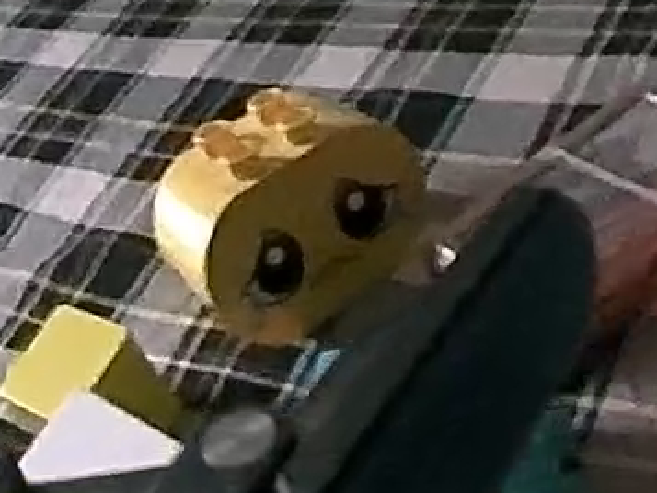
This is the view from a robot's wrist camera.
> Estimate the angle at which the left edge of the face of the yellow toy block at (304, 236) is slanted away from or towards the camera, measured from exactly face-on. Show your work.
Normal (right, down, forward): [0.47, 0.31, -0.82]
Result: towards by 28 degrees
